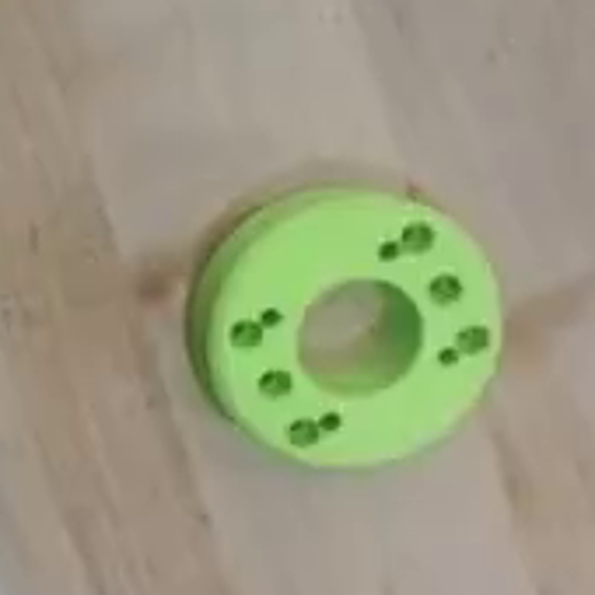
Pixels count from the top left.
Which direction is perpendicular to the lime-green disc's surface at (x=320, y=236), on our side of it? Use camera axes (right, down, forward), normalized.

(0.48, 0.26, -0.84)

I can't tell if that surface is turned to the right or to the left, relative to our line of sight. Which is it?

To the right

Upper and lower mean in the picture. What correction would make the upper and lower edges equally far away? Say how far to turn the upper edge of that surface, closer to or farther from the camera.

Turn it 15° farther from the camera

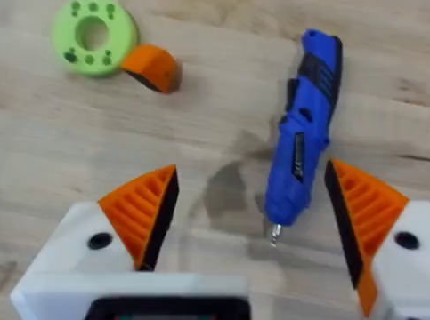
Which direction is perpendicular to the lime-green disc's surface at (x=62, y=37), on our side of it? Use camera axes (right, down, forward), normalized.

(-0.10, 0.00, -0.99)

